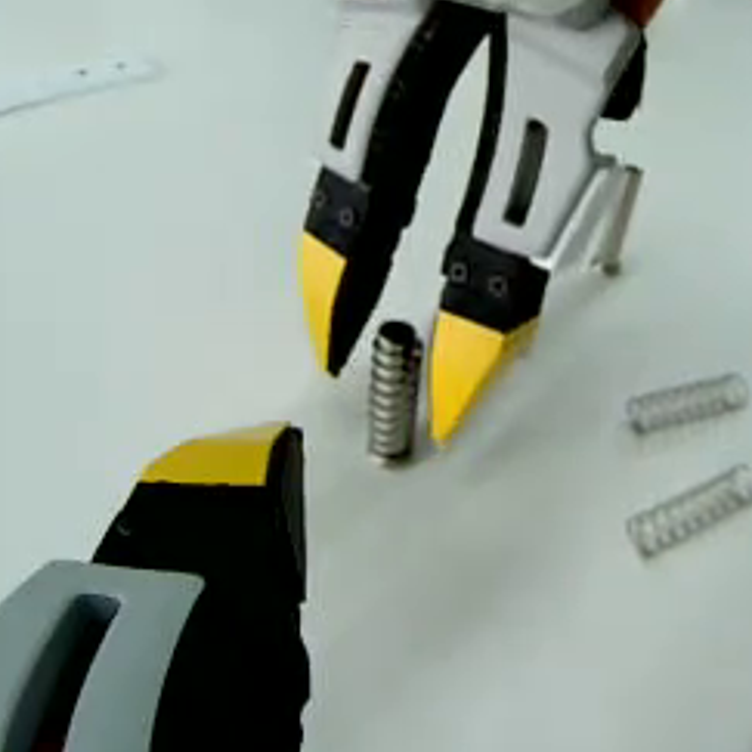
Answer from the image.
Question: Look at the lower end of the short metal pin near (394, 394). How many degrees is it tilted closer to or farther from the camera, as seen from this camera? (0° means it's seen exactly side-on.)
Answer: farther by 46 degrees

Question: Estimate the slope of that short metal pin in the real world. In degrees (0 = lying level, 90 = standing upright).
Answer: 88 degrees

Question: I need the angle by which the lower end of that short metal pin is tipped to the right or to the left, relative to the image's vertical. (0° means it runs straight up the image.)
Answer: left by 5 degrees

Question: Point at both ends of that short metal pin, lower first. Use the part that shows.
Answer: (389, 465) and (401, 322)

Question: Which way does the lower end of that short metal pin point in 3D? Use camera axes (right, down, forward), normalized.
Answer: (-0.06, 0.72, 0.70)

